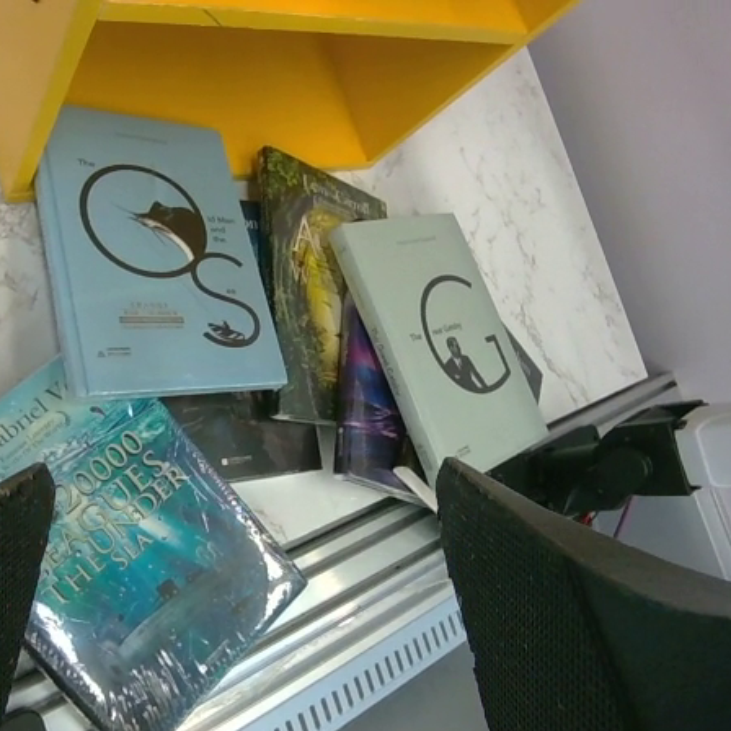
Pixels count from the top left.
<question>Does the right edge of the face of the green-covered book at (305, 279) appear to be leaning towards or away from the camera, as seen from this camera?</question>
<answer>away from the camera</answer>
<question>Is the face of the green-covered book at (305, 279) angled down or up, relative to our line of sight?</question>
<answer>up</answer>
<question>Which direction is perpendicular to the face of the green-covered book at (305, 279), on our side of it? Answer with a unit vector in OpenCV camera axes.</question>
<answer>x=0.75, y=-0.23, z=-0.62</answer>
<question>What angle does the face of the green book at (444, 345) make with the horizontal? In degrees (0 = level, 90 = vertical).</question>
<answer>6°</answer>
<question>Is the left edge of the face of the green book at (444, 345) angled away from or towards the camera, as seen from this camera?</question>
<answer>towards the camera</answer>
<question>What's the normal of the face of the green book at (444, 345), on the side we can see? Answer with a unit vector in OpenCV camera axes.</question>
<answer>x=0.66, y=-0.32, z=-0.68</answer>
